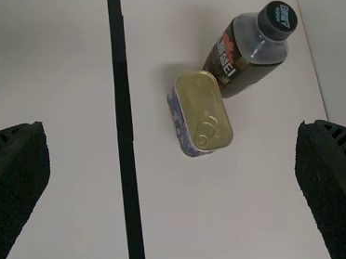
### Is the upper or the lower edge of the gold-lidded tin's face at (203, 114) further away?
Upper.

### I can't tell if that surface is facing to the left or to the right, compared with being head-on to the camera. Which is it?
Right.

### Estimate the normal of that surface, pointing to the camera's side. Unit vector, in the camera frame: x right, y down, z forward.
(0.20, -0.25, -0.95)

